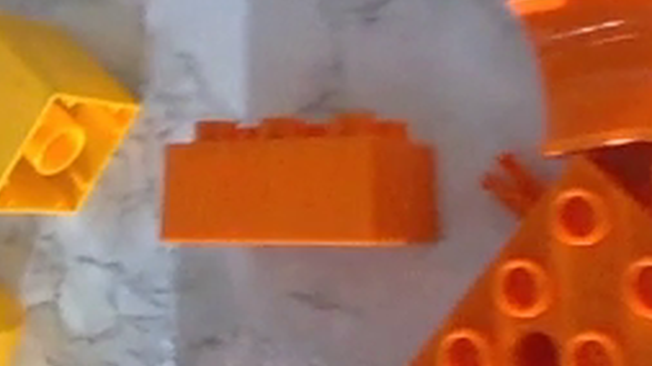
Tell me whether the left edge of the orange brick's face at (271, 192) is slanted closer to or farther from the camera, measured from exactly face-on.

Farther from the camera.

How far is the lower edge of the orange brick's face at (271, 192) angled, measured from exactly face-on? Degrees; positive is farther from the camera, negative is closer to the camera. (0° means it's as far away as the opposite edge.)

0

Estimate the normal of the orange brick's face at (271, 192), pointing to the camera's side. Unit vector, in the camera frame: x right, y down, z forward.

(-0.47, 0.00, -0.88)

